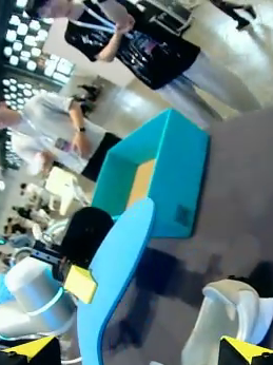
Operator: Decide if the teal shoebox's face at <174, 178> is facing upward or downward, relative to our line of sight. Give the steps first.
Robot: Normal (right, down, forward): [0.53, -0.21, -0.82]
Result: Up.
